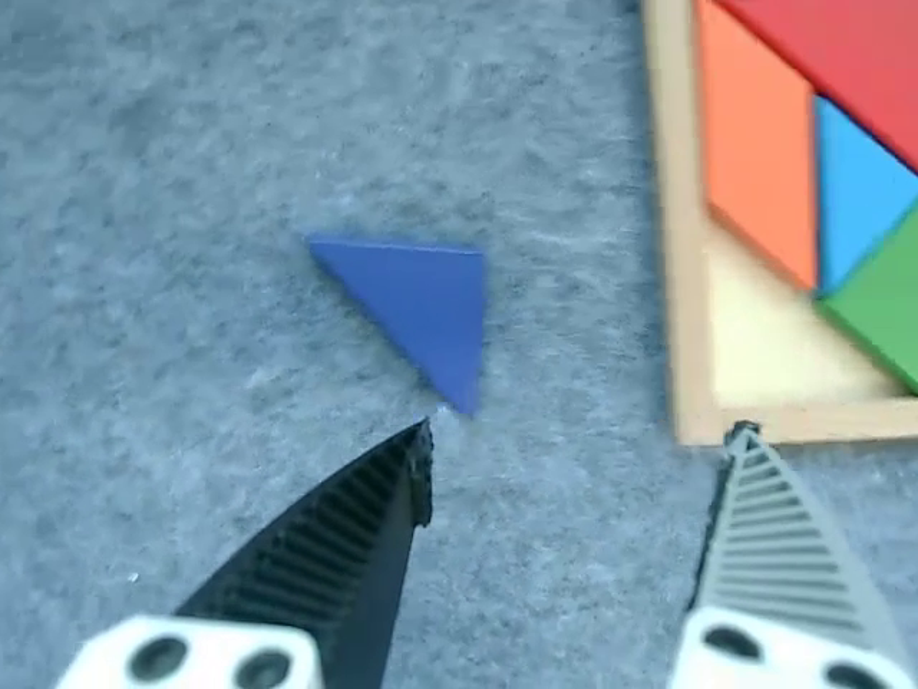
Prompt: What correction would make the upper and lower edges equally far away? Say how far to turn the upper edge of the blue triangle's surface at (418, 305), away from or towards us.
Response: turn it away from us by 7 degrees

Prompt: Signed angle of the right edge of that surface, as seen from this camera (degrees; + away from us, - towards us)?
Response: -7

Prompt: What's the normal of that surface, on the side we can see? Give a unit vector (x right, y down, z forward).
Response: (-0.07, 0.18, -0.98)

